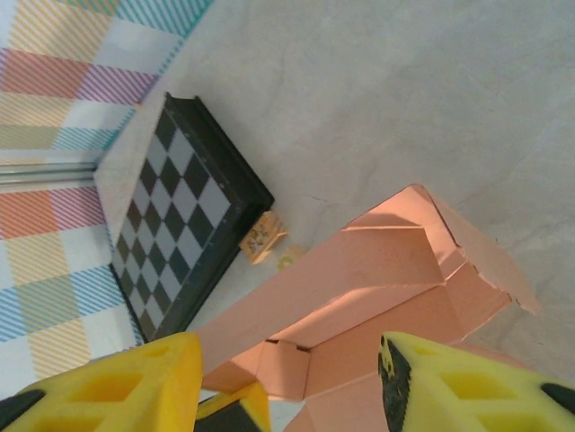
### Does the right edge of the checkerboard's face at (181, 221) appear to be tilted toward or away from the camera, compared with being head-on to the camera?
Toward.

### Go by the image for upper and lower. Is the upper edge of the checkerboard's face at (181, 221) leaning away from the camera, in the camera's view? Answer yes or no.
No.

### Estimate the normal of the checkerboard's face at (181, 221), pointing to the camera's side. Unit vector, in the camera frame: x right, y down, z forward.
x=-0.67, y=0.15, z=-0.73

